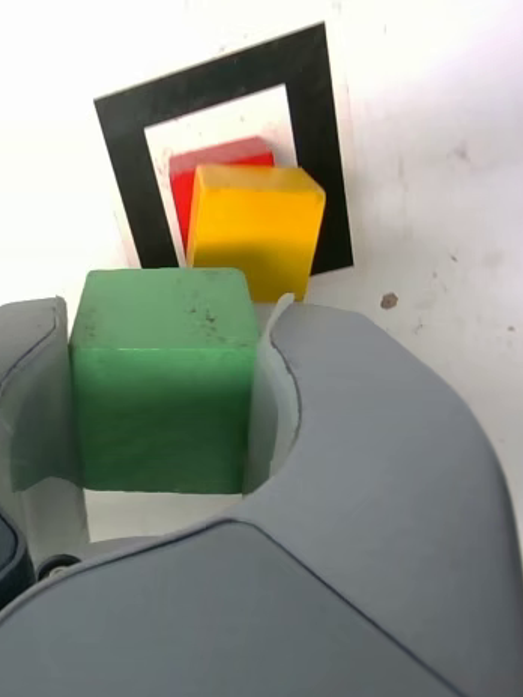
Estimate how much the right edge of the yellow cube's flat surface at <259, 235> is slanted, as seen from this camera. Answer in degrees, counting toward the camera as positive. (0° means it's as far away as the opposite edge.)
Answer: -10
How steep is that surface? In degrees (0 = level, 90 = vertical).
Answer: 4 degrees
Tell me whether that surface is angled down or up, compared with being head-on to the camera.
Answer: down
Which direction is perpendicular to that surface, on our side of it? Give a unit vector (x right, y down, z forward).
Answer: (0.15, 0.53, -0.84)
